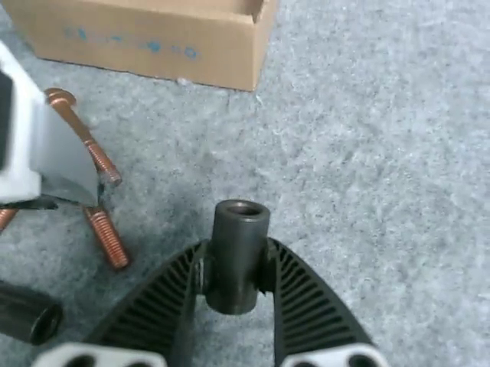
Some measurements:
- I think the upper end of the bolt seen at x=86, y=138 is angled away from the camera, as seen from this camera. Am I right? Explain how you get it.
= Ends: upper x=51, y=87; lower x=119, y=184
Axis, lower to upper (right, down, forward): [-0.61, -0.72, 0.32]
Result: Yep.
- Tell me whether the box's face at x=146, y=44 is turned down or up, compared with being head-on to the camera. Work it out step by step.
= Normal (right, down, forward): [-0.22, 0.87, -0.45]
Result: Down.
